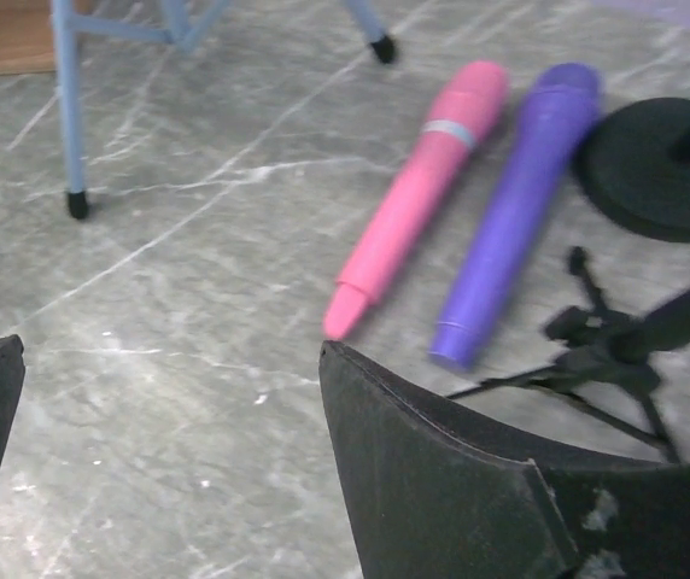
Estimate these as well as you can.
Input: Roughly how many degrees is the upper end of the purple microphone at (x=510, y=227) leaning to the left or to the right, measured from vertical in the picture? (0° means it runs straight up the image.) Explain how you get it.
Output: Ends: upper (x=583, y=64); lower (x=448, y=367)
Result: Right by 24 degrees.
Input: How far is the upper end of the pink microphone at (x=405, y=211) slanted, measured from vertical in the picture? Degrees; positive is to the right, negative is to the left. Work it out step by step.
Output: Ends: upper (x=495, y=63); lower (x=328, y=337)
Result: 31
